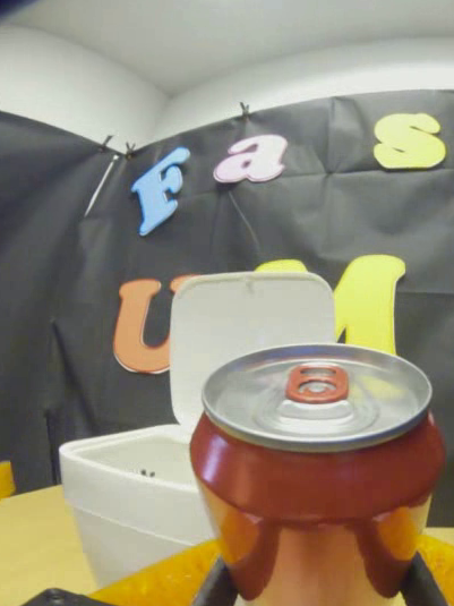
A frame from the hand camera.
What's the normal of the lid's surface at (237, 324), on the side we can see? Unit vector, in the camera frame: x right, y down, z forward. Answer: x=-0.41, y=-0.12, z=-0.90
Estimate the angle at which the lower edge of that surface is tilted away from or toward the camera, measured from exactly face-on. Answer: 3 degrees toward
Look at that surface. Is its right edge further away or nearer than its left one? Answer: Nearer
